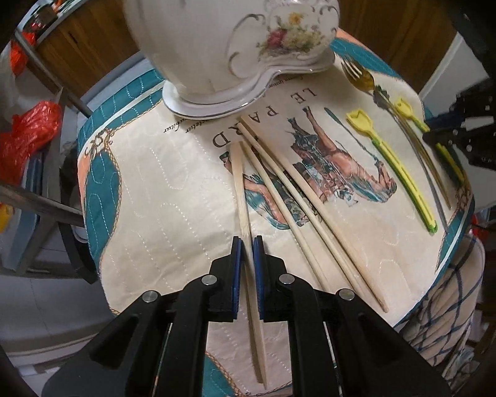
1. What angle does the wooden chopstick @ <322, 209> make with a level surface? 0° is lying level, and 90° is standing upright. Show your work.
Ends: upper <242, 115>; lower <387, 312>
Axis, lower to upper (right, down, forward): [-0.56, -0.79, 0.26]
Up: [-0.07, -0.26, -0.96]
Result: 0 deg
